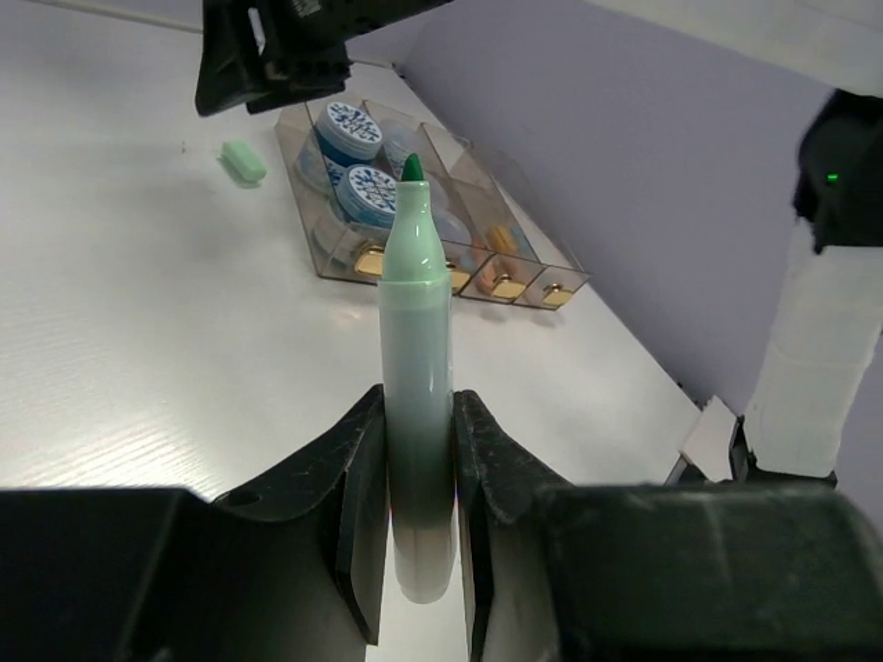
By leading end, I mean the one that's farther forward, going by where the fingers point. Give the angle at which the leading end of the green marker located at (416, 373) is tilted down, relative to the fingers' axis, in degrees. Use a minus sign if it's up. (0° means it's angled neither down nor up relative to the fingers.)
-54
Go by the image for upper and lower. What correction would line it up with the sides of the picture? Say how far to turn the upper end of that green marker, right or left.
Turn it right by 2 degrees.
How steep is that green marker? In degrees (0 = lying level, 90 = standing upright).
46 degrees.
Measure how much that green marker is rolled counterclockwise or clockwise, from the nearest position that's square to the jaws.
Counterclockwise by 1 degree.
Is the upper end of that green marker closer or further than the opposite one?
Closer.
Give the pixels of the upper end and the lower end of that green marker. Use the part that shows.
(408, 155) and (424, 602)
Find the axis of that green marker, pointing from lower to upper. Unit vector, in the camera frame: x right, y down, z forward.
(-0.02, -0.97, -0.24)
